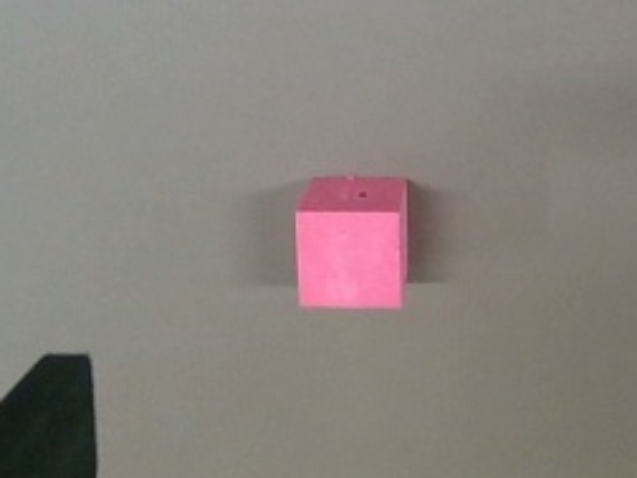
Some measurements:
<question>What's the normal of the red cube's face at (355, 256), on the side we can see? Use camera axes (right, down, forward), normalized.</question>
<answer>[-0.15, 0.34, -0.93]</answer>
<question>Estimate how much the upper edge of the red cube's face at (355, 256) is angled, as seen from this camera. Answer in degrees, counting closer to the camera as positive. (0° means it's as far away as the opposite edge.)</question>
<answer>21</answer>
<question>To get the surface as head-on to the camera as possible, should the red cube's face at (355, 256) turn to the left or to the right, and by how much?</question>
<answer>turn it 7 deg right</answer>
